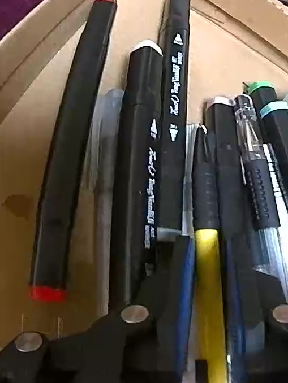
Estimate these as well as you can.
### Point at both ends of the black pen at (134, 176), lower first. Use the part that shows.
(129, 312) and (148, 40)

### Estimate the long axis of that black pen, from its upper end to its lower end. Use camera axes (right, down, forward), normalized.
[-0.05, 0.95, -0.32]

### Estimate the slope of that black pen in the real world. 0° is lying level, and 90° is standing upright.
1°.

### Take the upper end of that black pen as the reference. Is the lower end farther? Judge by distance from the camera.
Nope.

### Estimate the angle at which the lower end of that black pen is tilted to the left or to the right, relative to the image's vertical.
4° to the left.

